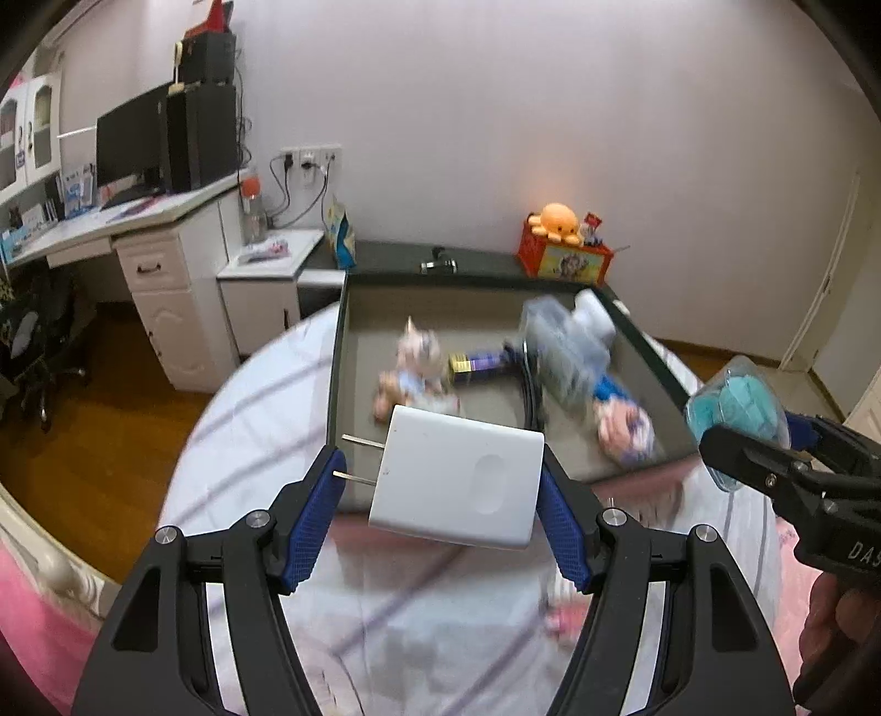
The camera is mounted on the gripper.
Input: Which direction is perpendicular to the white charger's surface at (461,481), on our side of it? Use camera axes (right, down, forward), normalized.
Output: x=0.04, y=-0.52, z=-0.85
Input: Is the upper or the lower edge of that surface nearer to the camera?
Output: lower
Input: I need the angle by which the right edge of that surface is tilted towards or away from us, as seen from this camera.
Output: away by 6 degrees
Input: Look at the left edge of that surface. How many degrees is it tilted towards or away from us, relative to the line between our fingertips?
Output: 0 degrees
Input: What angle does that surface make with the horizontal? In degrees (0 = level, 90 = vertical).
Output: 18 degrees
